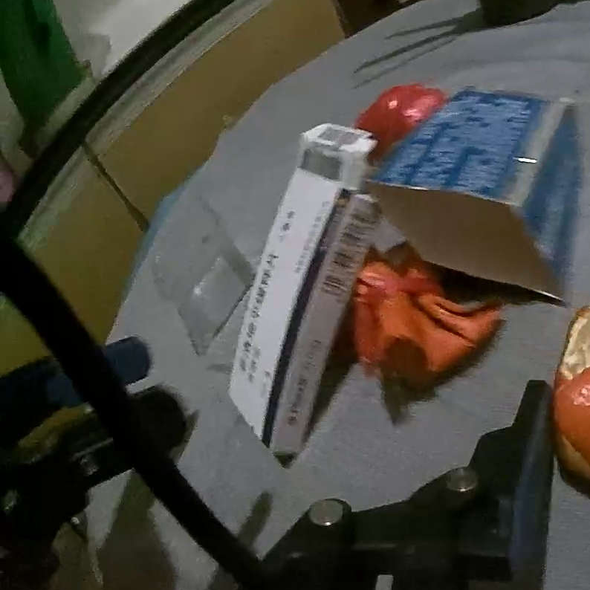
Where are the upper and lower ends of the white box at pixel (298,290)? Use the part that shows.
(362,129) and (261,459)
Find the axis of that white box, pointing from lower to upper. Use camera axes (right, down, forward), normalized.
[0.32, -0.93, -0.17]
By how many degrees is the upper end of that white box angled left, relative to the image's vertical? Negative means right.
-17
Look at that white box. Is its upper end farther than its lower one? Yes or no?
no
